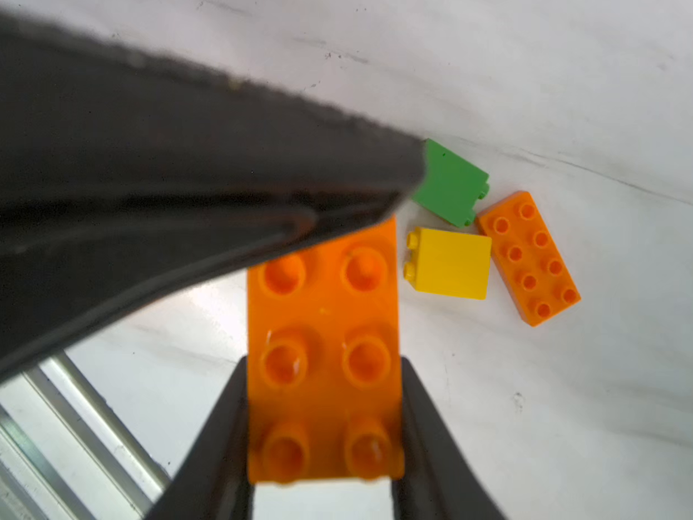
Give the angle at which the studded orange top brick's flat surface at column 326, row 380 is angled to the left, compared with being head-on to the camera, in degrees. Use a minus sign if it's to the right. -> 0
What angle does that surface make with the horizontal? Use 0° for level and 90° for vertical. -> 7°
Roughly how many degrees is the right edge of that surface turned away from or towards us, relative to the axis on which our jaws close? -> 0°
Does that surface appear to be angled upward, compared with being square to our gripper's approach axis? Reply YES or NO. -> YES
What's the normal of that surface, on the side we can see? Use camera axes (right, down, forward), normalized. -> x=0.05, y=0.07, z=-1.00
